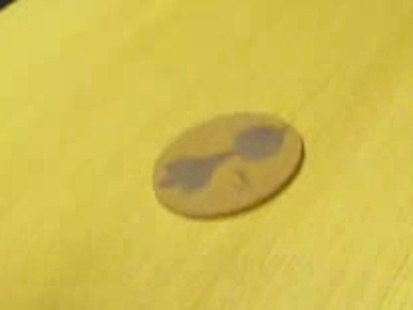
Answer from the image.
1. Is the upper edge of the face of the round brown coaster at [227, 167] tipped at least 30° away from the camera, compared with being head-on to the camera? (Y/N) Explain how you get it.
Normal (right, down, forward): (-0.28, -0.74, -0.61)
Result: Y
